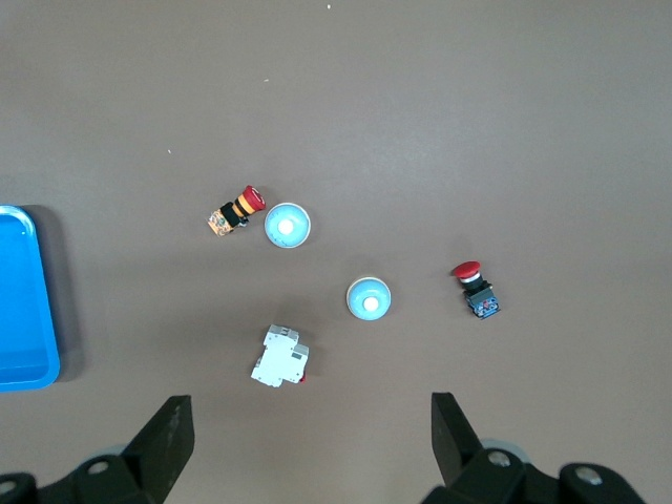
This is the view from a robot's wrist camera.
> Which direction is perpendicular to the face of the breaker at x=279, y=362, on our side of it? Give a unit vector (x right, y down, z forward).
x=0.01, y=0.08, z=-1.00
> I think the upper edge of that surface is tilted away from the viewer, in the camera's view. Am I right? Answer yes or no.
no
